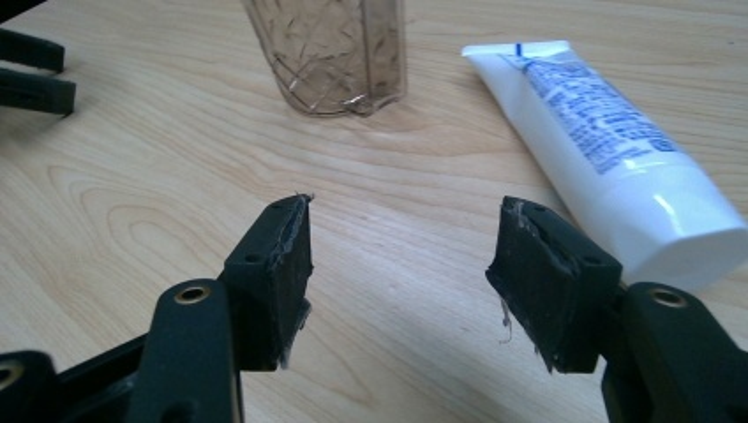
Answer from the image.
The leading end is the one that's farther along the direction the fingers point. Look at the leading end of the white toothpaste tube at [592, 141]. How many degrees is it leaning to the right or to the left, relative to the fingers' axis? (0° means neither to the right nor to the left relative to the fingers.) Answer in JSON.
{"direction": "left", "degrees": 8}
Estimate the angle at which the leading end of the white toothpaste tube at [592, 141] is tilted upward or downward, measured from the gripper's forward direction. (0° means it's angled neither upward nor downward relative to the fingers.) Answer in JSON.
{"direction": "up", "degrees": 28}
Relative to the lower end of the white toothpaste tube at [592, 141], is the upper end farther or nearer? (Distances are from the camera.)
farther
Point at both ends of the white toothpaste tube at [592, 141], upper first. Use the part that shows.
[487, 24] and [717, 279]
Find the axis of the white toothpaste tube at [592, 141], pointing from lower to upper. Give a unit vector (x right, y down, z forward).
(-0.13, -0.71, 0.69)
